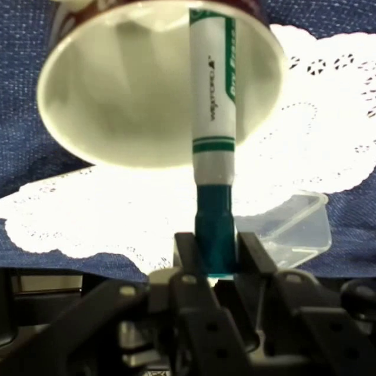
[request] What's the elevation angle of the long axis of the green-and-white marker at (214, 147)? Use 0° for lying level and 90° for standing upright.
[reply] 60 degrees
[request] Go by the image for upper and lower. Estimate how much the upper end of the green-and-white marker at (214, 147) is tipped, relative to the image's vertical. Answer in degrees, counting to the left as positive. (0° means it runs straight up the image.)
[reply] 0
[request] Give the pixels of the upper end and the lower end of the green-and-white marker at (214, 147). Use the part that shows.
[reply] (213, 7) and (215, 276)
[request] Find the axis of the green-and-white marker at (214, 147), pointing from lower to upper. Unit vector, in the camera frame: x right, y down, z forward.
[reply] x=-0.01, y=-1.00, z=0.00
